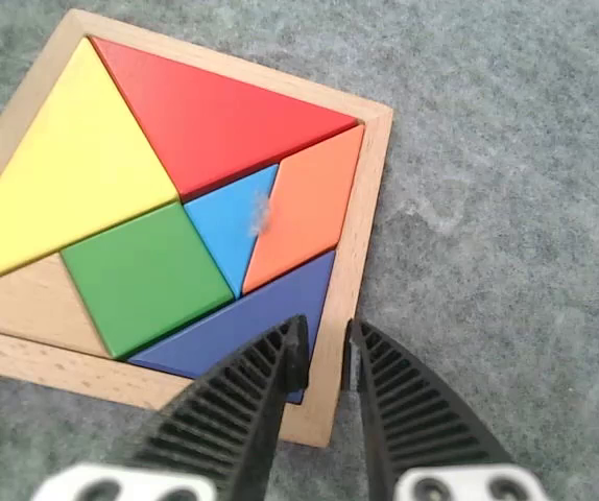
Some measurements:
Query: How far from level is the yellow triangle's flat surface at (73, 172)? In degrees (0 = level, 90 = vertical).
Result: 6°.
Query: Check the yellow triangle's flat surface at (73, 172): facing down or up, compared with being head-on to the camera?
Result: Up.
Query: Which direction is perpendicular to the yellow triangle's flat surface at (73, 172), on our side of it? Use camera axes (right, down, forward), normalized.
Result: x=0.12, y=-0.45, z=-0.89
